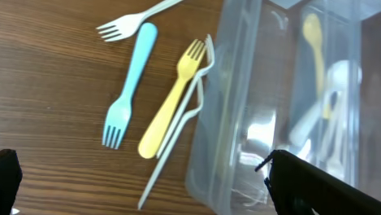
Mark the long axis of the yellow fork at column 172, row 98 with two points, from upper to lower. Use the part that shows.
column 200, row 41 and column 143, row 157
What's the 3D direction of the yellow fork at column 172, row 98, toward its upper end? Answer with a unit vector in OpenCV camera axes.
x=0.40, y=-0.86, z=0.32
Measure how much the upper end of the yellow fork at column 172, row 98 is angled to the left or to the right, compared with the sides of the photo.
26 degrees right
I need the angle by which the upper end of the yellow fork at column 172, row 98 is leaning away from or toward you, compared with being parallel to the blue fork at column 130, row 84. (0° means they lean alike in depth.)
5 degrees away
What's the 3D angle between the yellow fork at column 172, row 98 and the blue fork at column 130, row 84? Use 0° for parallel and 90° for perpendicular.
10 degrees
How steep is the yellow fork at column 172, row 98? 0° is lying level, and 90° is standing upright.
1 degree
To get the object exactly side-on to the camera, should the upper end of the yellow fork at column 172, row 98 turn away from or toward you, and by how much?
turn it 20 degrees toward me
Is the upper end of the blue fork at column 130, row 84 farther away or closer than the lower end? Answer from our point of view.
farther away
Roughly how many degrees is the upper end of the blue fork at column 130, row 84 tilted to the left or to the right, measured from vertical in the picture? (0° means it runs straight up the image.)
20 degrees right
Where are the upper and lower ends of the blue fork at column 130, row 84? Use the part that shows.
column 152, row 24 and column 107, row 146
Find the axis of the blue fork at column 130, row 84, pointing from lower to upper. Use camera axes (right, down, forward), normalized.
x=0.27, y=-0.94, z=0.23
